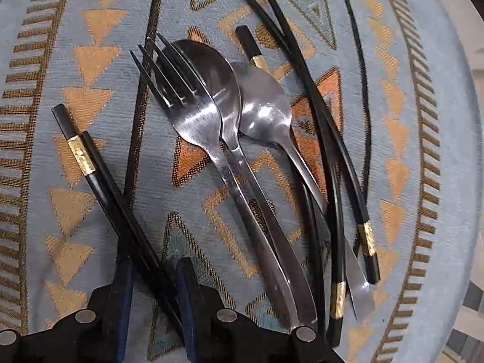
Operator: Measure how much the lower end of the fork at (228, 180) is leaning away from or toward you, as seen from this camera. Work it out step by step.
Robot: Ends: lower (296, 328); upper (141, 43)
Axis, upper to lower (right, down, forward): x=0.47, y=0.87, z=0.13
Result: Away by 9 degrees
